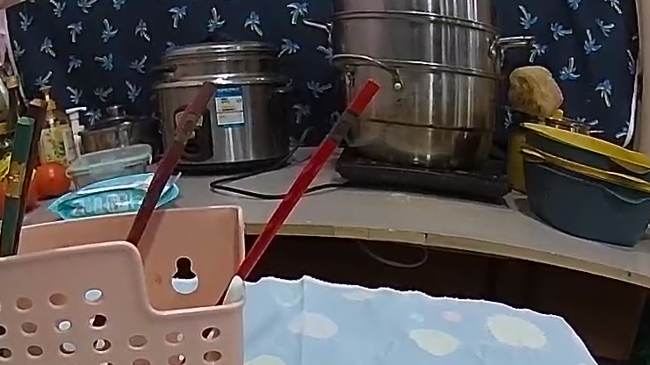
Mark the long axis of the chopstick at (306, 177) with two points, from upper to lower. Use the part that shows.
(375, 80) and (238, 277)
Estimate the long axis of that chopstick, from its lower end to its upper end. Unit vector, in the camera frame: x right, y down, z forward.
x=0.56, y=-0.83, z=-0.05
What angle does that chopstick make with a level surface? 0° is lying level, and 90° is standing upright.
56°
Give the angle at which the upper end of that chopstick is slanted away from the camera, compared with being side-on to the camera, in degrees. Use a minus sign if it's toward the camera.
-3
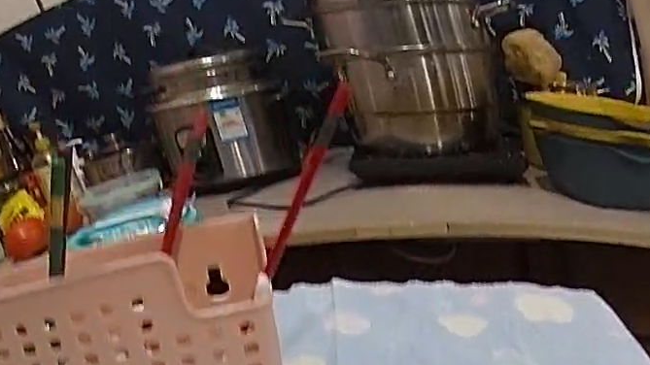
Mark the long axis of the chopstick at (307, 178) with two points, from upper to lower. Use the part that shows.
(347, 79) and (265, 278)
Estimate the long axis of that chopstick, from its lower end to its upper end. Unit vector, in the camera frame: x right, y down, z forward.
x=0.40, y=-0.91, z=-0.09
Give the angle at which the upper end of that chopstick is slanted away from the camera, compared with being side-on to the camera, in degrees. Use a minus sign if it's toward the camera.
-6
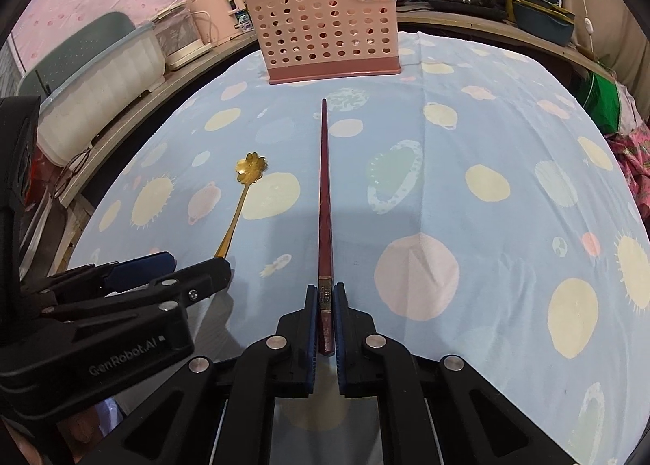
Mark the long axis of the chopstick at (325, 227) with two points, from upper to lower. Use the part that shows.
(323, 98) and (326, 355)
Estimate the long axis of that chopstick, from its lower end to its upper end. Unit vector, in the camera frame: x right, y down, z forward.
x=-0.01, y=-0.80, z=0.60
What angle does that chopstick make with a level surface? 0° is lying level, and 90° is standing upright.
3°
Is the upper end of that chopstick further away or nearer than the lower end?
further away
